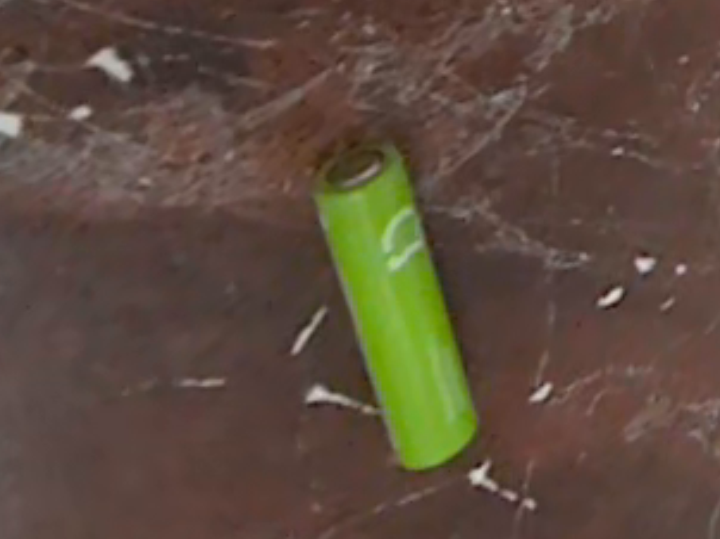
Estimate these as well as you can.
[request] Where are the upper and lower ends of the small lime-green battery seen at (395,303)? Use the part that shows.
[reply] (347,139) and (445,471)
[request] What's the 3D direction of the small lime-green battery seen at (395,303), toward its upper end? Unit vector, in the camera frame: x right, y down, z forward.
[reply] (-0.30, -0.81, -0.51)
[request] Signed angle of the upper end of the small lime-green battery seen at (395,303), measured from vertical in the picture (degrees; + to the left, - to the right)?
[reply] 16
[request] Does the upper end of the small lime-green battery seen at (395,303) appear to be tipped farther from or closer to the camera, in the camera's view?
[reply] closer to the camera
